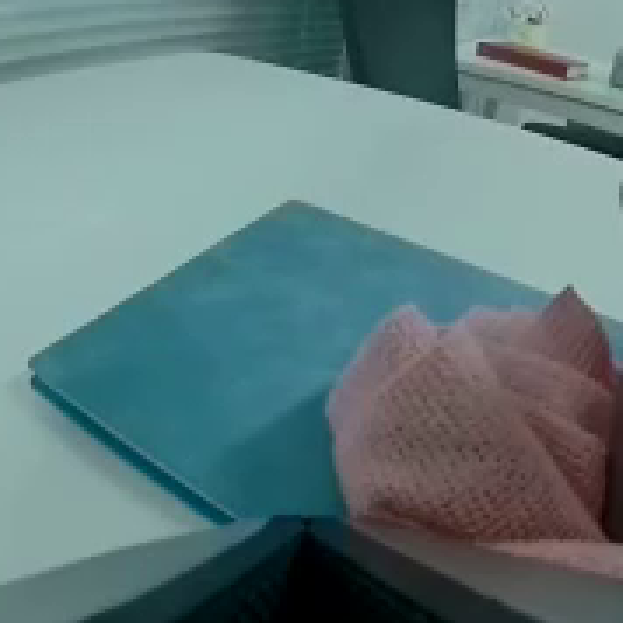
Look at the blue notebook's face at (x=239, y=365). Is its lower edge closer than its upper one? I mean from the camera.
Yep
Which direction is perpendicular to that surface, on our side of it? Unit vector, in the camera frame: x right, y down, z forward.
(0.13, -0.78, -0.61)
